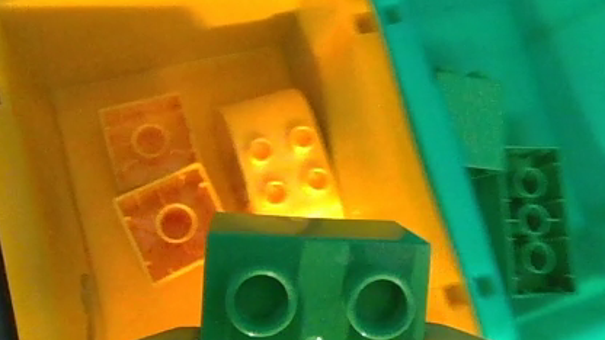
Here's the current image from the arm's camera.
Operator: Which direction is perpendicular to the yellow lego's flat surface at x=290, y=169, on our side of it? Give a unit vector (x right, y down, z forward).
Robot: x=0.21, y=-0.18, z=-0.96
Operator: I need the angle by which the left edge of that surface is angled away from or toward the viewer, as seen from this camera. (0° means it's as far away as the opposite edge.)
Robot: 11° toward
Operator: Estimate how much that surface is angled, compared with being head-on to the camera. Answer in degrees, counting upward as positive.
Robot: 11
